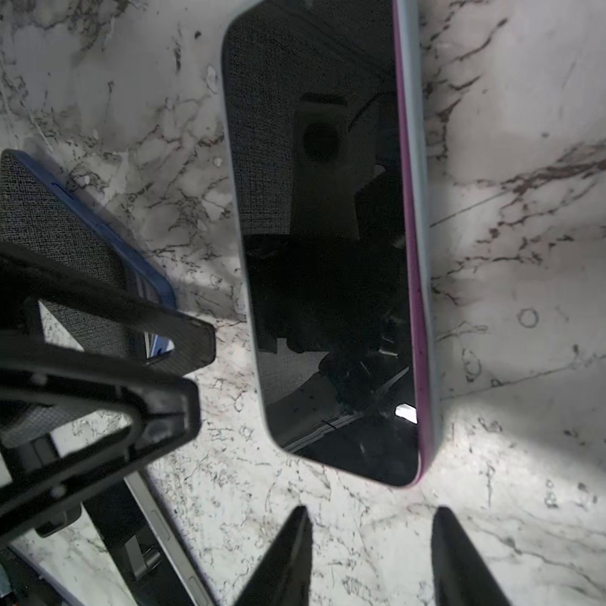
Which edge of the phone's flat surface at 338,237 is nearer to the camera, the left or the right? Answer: right
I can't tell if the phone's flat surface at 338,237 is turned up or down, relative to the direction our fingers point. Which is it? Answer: up
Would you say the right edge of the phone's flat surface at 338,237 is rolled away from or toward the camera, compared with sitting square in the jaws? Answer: toward
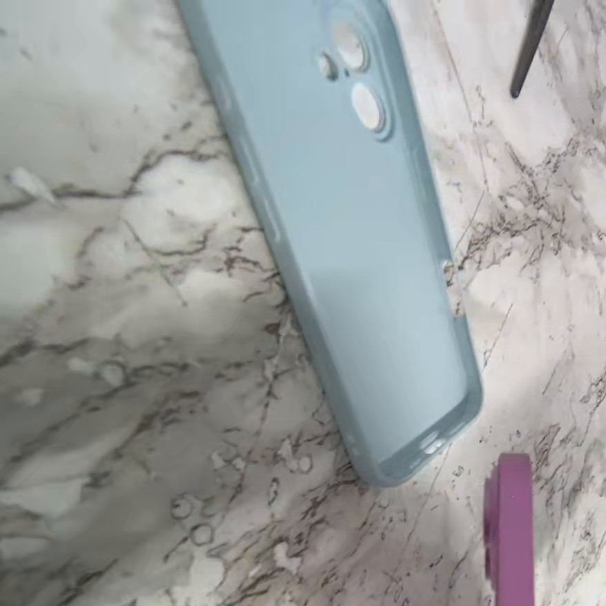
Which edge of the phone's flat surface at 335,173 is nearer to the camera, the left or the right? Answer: left
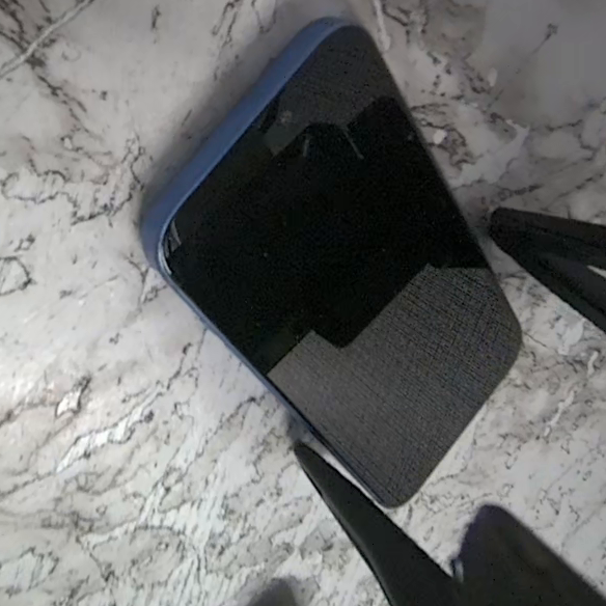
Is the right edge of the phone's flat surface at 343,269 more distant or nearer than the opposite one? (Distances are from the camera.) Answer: more distant
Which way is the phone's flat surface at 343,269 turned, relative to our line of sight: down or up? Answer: down
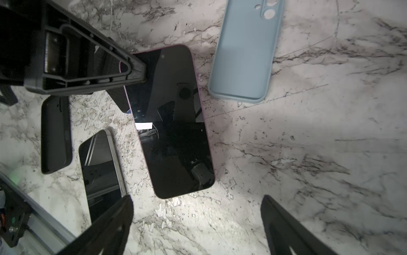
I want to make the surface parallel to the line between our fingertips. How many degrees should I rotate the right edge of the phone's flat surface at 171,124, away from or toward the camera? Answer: turn it toward the camera by 2 degrees
